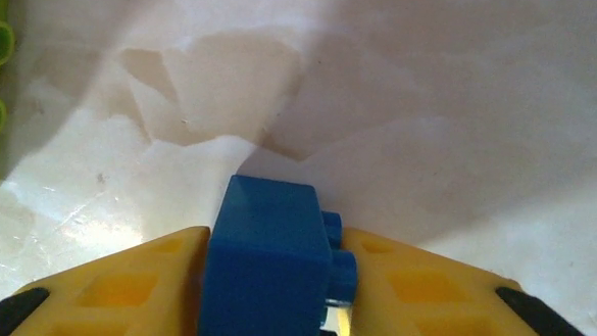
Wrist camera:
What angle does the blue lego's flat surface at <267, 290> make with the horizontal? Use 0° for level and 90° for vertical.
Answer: 1 degree
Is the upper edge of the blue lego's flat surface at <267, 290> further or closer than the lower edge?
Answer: closer
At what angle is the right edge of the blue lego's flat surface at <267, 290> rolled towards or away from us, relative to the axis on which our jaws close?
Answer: 2 degrees towards us
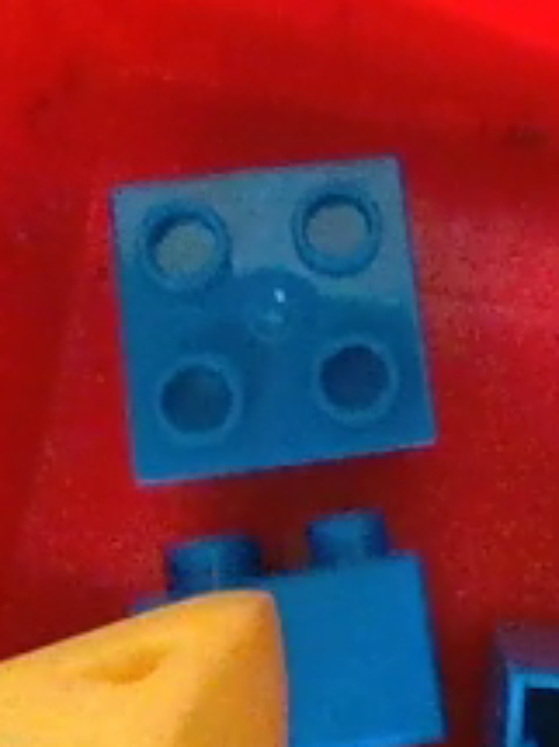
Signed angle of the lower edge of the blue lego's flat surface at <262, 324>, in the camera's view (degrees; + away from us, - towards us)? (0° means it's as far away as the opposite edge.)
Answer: -3
